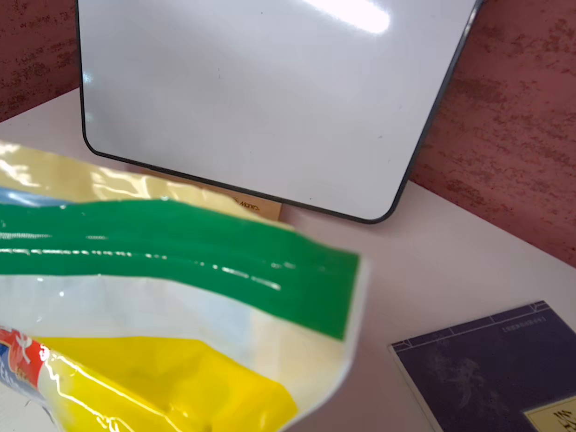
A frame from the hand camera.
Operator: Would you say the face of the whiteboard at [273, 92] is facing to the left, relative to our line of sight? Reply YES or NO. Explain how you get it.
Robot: Normal (right, down, forward): [-0.13, 0.29, -0.95]
Result: YES
